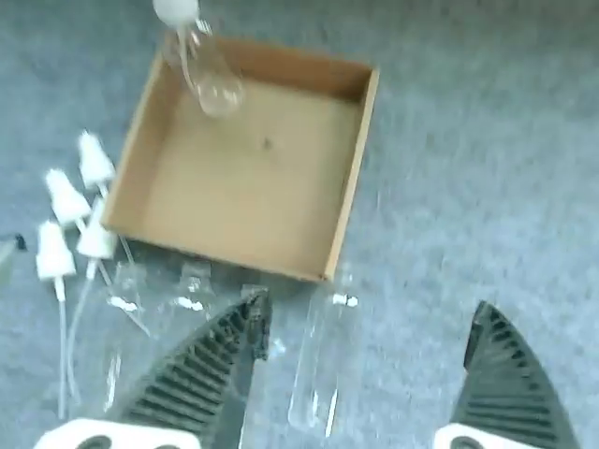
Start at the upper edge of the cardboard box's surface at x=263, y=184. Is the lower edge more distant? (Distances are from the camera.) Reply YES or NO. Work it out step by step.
Normal (right, down, forward): (-0.05, -0.19, -0.98)
Result: NO

